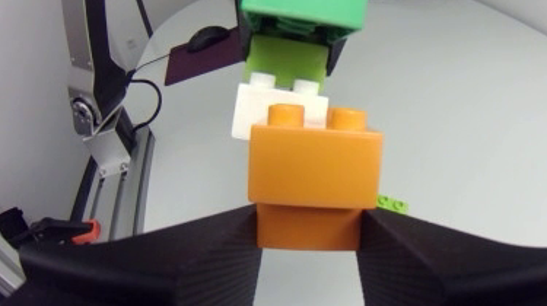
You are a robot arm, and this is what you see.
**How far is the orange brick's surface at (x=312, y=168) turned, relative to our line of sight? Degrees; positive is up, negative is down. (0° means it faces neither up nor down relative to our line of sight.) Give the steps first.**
Normal (right, down, forward): [-0.06, 0.14, -0.99]
Result: -11

